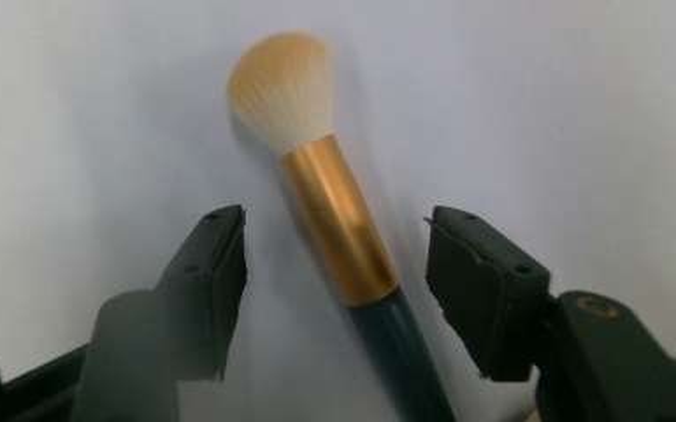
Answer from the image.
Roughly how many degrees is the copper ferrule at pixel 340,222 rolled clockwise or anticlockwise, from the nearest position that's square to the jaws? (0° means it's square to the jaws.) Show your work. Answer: Ends: upper 304,146; lower 378,300
Axis, lower to upper (right, down, forward): x=-0.42, y=-0.89, z=-0.17
Fingers: x=-0.09, y=-0.31, z=0.95
Result: 27 degrees anticlockwise.
